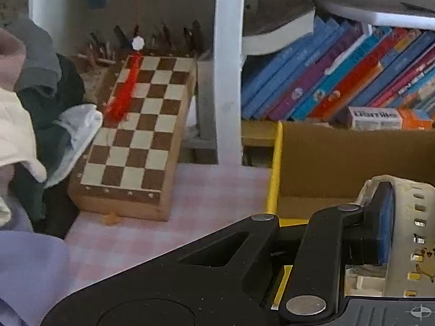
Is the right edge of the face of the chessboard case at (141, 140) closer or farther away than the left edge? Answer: Closer.
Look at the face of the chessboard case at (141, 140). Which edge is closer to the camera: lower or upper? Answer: The lower edge.
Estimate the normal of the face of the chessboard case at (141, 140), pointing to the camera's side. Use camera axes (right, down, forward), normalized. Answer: [-0.11, -0.58, -0.81]
